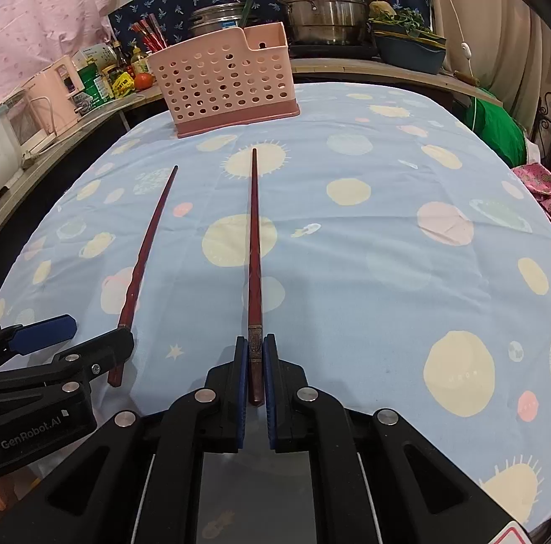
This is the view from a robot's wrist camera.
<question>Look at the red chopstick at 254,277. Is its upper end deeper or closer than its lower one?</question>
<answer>Deeper.</answer>
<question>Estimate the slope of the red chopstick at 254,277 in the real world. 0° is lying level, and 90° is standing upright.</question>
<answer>1 deg.</answer>
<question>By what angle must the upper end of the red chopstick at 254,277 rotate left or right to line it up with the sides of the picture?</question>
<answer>0 deg.</answer>
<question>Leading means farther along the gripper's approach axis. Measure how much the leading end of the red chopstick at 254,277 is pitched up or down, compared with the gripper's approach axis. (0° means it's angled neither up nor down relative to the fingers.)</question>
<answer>39 deg up.</answer>
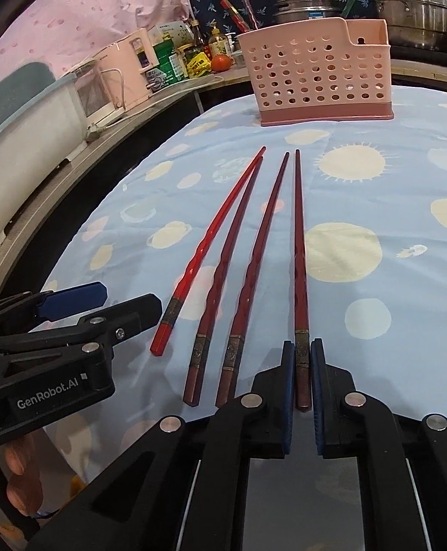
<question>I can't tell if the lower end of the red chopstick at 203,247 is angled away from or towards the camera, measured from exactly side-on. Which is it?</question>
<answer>Towards the camera.</answer>
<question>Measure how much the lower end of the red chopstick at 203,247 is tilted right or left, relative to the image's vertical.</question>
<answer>28 deg left.</answer>
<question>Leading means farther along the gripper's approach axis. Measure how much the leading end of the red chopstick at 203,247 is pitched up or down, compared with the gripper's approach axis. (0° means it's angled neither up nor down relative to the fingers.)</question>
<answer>42 deg up.</answer>
